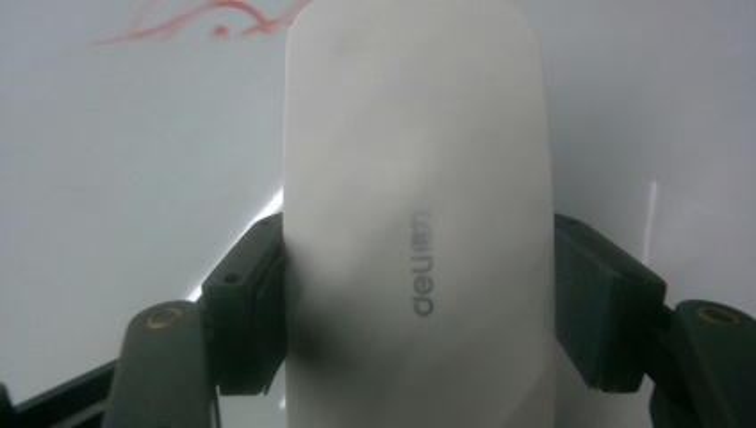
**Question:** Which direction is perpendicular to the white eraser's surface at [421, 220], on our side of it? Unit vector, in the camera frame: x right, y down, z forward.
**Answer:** [0.02, -0.07, -1.00]

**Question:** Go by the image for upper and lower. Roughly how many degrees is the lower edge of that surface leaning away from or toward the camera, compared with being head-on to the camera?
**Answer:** toward the camera by 3°

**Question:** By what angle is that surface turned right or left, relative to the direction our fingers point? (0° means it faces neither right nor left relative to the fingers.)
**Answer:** right by 1°

